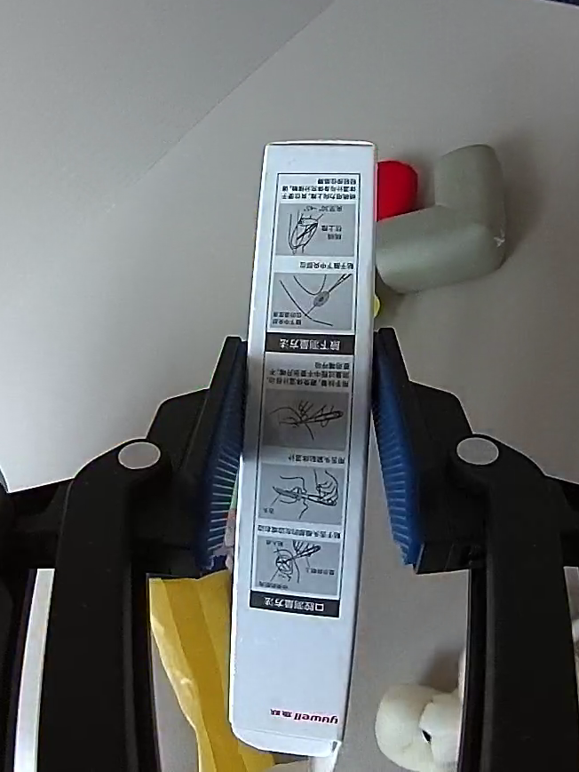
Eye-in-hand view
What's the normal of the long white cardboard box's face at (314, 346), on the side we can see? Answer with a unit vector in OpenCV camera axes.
[-0.20, -0.06, -0.98]
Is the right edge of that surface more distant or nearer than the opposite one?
nearer
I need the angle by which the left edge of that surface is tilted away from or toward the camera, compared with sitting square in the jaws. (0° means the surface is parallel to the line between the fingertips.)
9° away from the camera
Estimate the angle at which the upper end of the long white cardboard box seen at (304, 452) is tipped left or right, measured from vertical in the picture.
4° right
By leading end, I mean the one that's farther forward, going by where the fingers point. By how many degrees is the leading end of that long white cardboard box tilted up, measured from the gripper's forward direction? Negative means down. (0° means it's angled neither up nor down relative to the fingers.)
56
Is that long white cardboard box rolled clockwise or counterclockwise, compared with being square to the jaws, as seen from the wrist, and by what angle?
4° clockwise
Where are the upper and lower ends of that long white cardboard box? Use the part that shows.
(324, 139) and (283, 754)
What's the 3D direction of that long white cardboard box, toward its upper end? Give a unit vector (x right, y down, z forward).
[0.07, -1.00, 0.03]
